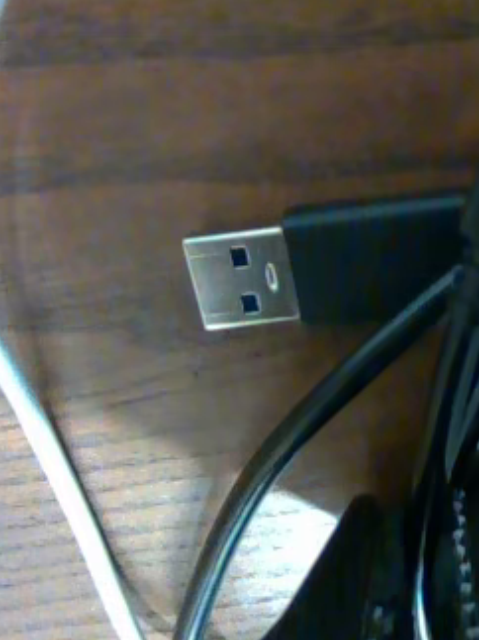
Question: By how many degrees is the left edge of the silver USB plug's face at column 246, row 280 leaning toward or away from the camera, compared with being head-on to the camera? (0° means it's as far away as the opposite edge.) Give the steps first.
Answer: Normal (right, down, forward): [-0.23, 0.42, -0.88]
Result: 14° away

